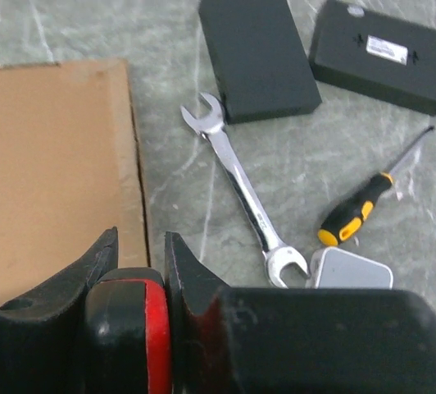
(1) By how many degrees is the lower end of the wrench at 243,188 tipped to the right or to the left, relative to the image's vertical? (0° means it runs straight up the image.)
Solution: right by 27 degrees
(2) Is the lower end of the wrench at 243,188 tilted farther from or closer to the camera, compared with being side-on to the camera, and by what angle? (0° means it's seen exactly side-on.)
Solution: closer by 10 degrees
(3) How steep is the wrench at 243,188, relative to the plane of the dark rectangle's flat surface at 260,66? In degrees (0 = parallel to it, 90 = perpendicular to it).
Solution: 0 degrees
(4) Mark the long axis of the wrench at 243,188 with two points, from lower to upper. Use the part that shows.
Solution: 292,285 and 196,96
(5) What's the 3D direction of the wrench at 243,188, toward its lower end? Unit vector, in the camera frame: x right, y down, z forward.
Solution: [0.43, 0.89, -0.17]
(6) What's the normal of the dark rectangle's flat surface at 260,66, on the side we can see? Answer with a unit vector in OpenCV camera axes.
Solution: [0.21, -0.27, -0.94]
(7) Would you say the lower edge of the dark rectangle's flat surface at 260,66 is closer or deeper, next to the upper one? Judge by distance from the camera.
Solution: closer
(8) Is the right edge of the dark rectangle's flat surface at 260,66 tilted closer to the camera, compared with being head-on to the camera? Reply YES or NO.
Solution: NO
